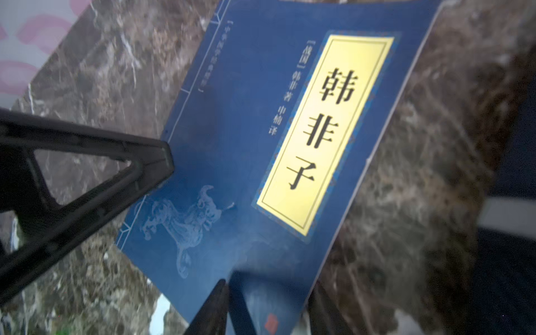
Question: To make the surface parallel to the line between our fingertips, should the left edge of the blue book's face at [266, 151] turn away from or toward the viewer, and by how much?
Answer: Turn it 23 deg toward the viewer.

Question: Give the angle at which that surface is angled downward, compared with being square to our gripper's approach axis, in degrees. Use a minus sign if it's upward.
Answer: -37

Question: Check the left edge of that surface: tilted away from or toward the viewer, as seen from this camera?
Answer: Away from the viewer.

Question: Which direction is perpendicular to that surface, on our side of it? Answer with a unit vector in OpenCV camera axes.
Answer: [-0.38, -0.16, -0.91]

